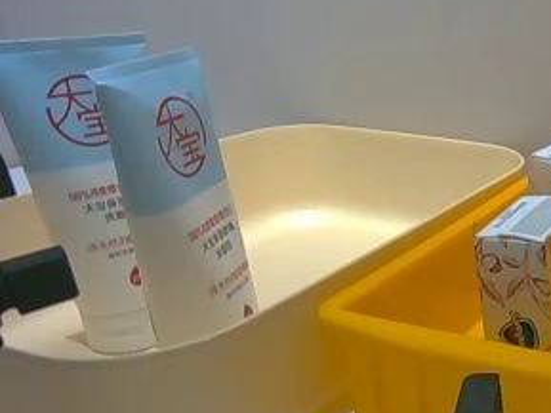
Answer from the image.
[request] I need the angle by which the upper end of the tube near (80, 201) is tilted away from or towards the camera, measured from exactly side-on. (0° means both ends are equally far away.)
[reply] 11° towards the camera
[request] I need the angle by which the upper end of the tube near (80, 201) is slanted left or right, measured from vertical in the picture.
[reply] 18° left
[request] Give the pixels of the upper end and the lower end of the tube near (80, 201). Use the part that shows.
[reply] (26, 38) and (129, 351)
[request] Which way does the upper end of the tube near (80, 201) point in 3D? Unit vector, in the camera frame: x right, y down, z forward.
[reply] x=-0.20, y=-0.95, z=-0.23
